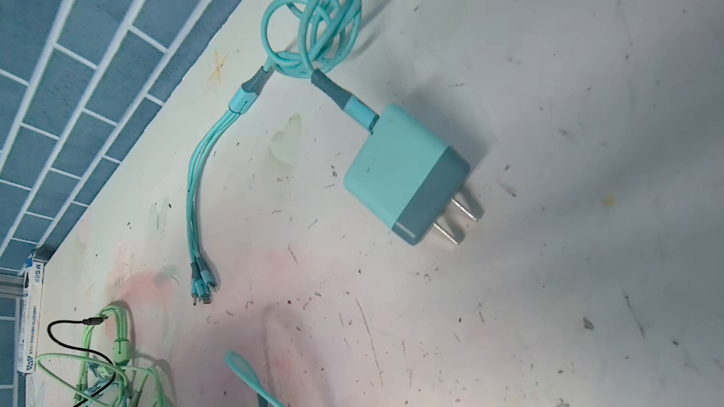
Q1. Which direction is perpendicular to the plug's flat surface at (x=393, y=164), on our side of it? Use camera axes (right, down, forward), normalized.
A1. [-0.39, -0.07, -0.92]

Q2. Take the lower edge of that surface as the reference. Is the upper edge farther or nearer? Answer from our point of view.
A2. Farther

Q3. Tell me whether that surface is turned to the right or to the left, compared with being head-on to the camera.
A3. Left

